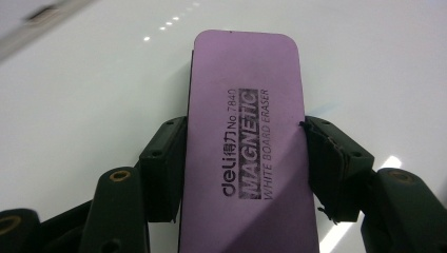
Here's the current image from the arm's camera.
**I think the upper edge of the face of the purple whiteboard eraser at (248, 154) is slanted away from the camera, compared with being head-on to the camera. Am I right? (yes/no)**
yes

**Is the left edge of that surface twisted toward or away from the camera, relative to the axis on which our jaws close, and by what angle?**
toward the camera by 3 degrees

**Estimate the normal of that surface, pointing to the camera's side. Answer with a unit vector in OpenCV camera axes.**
x=0.06, y=-0.34, z=-0.94

